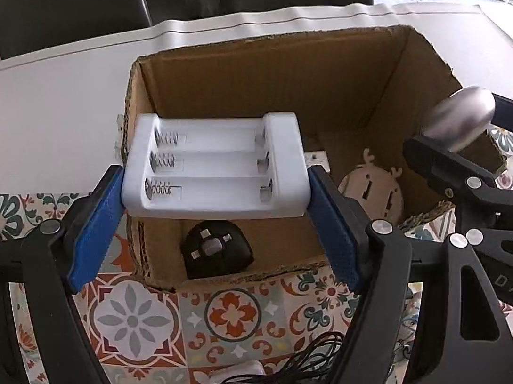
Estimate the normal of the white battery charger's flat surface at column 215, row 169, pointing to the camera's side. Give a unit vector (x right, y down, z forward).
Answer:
(0.10, -0.35, -0.93)
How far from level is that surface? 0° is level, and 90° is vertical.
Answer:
3°.
